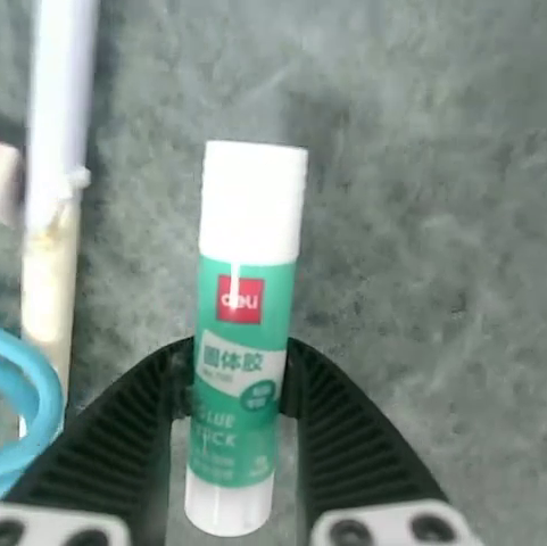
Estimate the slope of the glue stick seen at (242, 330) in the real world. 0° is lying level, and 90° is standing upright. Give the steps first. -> Ends: lower (223, 536); upper (258, 143)
Axis, upper to lower (right, down, forward): x=-0.10, y=0.96, z=0.26
Up: x=0.08, y=0.21, z=-0.97
Result: 3 degrees.
